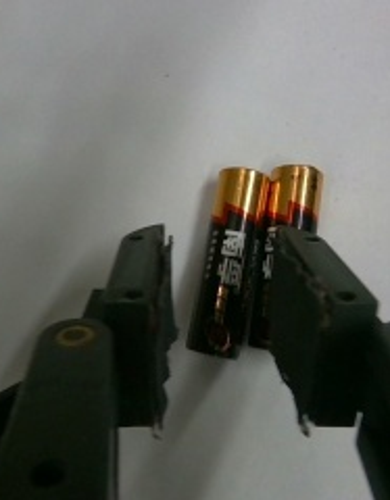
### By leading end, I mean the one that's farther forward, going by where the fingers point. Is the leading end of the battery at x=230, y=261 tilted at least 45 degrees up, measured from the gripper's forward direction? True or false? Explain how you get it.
Ends: upper x=246, y=168; lower x=213, y=355
Axis, lower to upper (right, down, forward): x=0.18, y=-0.98, z=0.12
Fingers: x=-0.04, y=-0.30, z=0.95
Result: true

